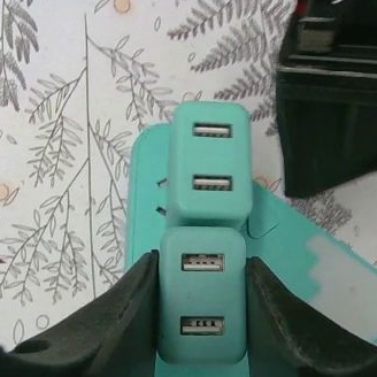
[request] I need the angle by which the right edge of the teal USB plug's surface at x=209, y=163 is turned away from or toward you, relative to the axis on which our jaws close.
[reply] 7° away.
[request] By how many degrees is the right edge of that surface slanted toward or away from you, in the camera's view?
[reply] 7° away.
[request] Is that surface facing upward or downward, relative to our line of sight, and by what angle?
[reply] 20° up.
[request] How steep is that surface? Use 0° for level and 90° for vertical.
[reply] 15°.
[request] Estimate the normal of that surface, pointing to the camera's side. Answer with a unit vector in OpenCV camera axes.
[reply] (0.07, -0.28, -0.96)
